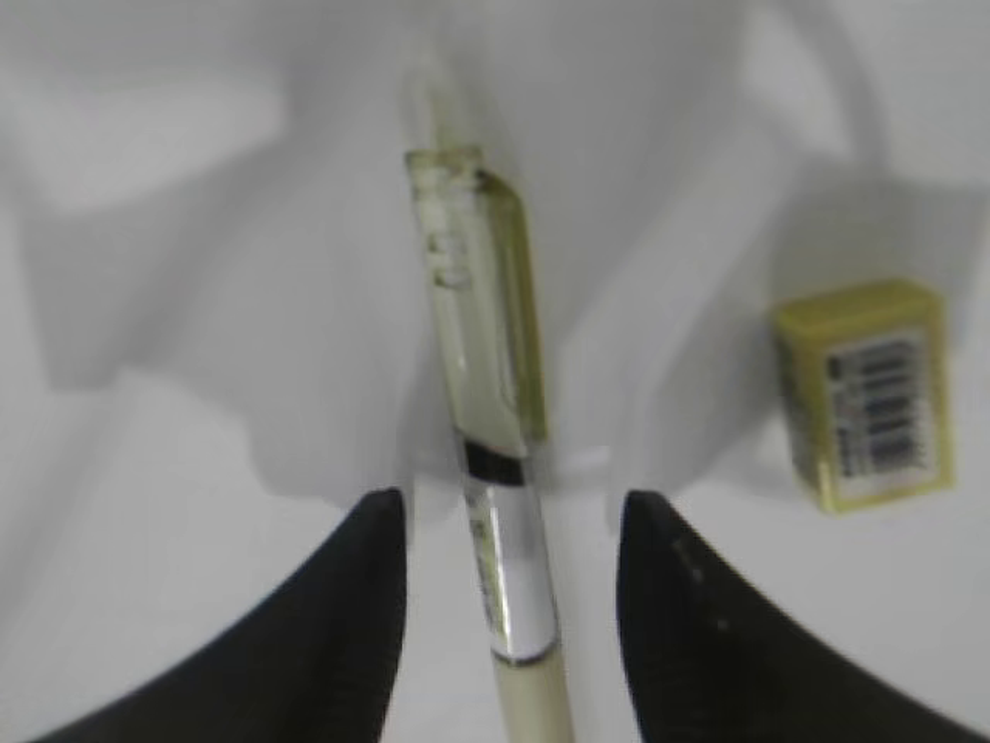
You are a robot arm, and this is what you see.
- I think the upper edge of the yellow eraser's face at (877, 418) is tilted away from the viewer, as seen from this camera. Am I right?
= No
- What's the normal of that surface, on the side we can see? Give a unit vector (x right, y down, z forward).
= (0.01, 0.32, -0.95)
